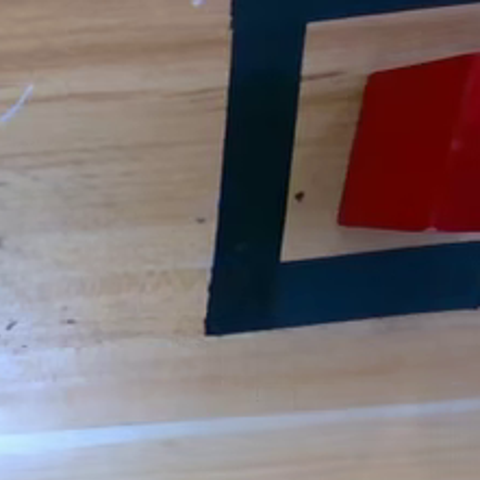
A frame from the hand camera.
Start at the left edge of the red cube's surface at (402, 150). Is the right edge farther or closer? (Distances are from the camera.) Closer.
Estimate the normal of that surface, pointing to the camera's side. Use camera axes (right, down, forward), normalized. x=-0.88, y=-0.01, z=-0.48
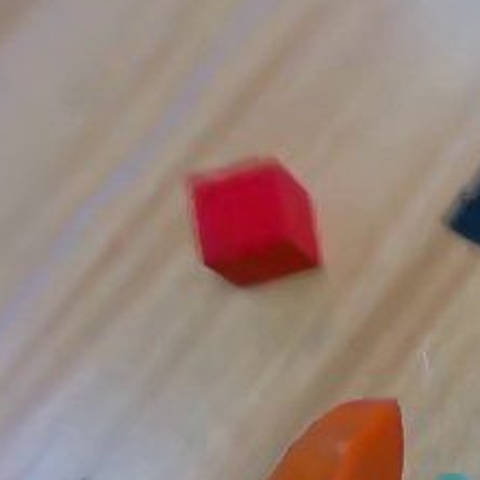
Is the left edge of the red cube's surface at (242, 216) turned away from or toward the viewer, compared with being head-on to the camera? Away from the viewer.
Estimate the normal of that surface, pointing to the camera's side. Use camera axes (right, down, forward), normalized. x=-0.44, y=-0.36, z=-0.83
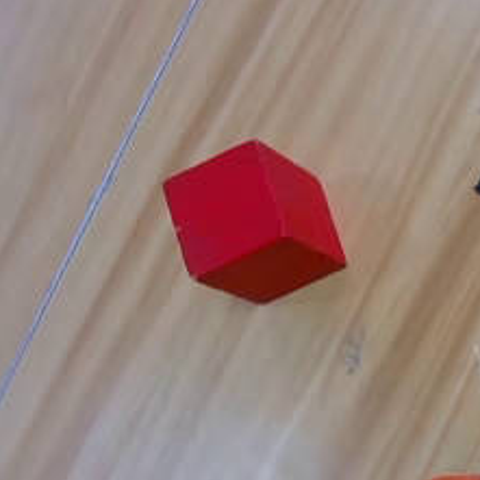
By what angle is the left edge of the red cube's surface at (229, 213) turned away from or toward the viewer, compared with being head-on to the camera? Away from the viewer by 38 deg.
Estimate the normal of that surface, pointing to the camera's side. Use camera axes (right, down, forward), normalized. x=-0.58, y=-0.27, z=-0.77
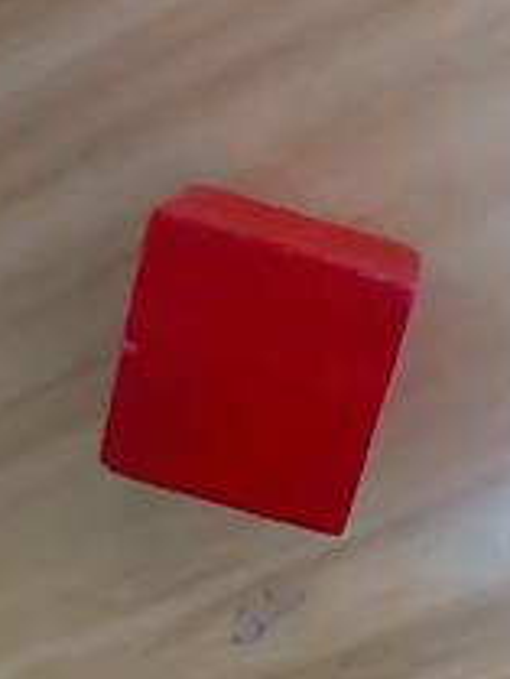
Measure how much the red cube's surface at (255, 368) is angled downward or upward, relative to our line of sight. Downward by 11 deg.
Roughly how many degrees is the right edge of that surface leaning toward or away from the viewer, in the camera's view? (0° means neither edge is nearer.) Toward the viewer by 7 deg.
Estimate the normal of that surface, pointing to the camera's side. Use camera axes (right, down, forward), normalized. x=-0.12, y=0.18, z=-0.98
